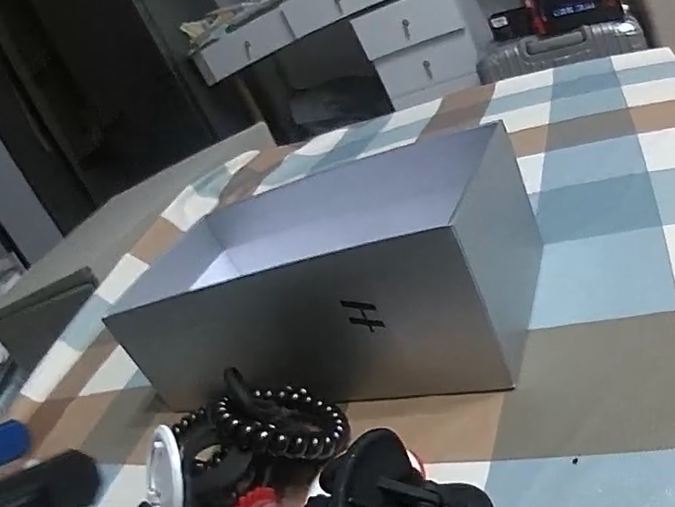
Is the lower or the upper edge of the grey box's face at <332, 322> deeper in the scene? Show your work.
Normal (right, down, forward): (-0.38, 0.51, -0.77)
Result: The lower edge
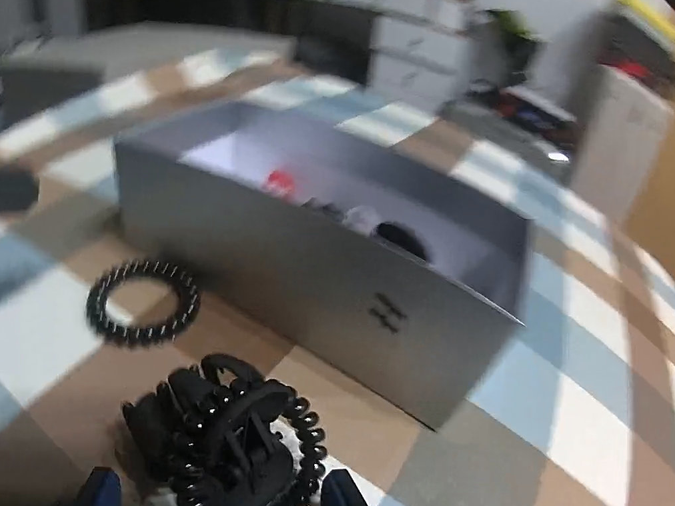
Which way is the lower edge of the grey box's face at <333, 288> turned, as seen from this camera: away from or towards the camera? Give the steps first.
Normal (right, down, forward): (-0.46, 0.41, -0.79)
Result: Away from the camera
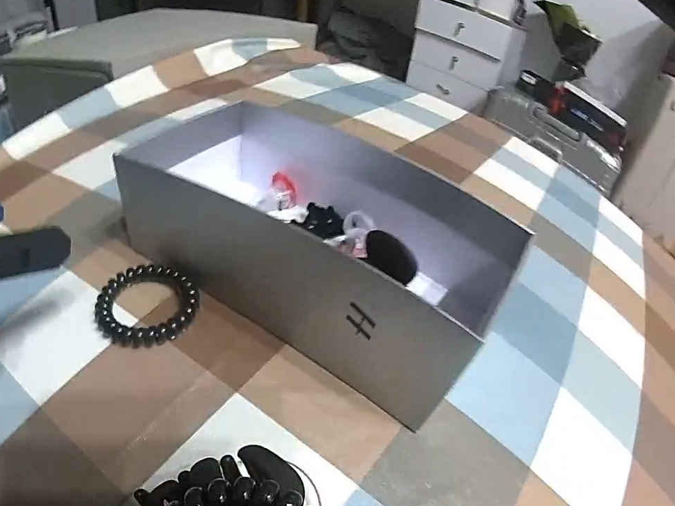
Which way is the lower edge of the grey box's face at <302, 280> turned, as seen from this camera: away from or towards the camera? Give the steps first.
Normal (right, down, forward): (-0.53, 0.44, -0.72)
Result: Away from the camera
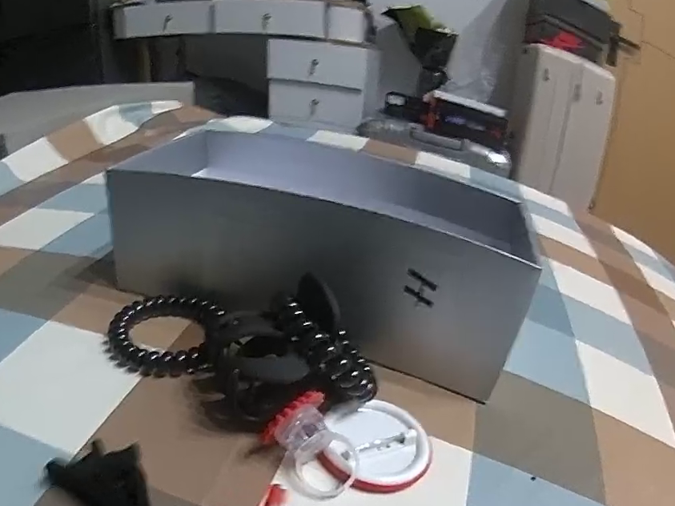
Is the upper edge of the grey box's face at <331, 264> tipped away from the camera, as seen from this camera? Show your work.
Normal (right, down, forward): (-0.24, 0.34, -0.91)
Result: No
